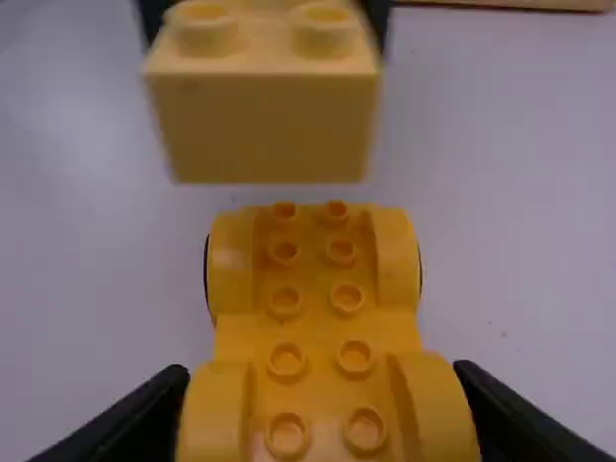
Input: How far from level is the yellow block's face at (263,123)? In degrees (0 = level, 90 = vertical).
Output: 84°
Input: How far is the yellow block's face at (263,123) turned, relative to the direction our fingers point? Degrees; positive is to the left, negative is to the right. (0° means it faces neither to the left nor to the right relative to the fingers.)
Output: -4
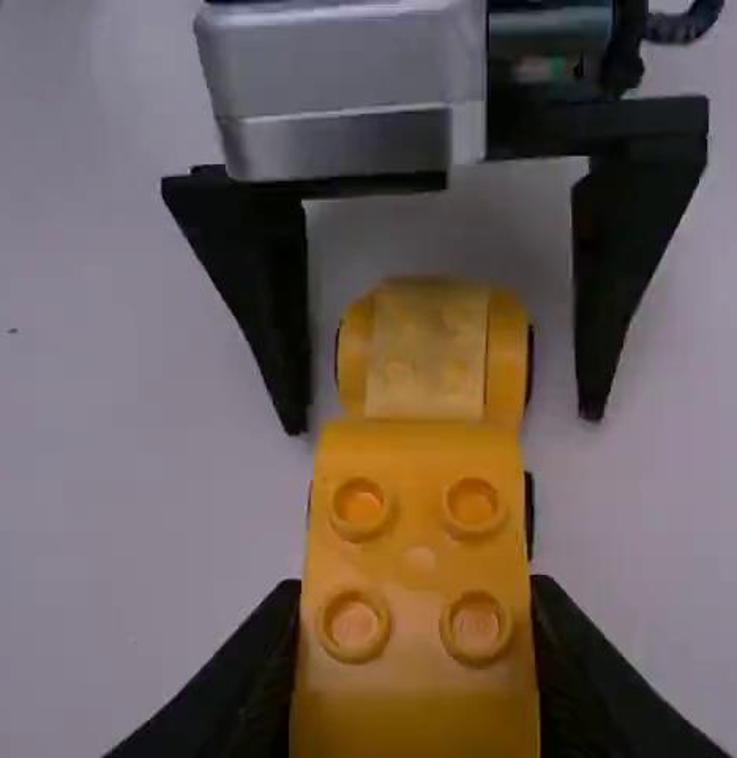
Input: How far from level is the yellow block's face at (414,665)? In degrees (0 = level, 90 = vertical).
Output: 5°
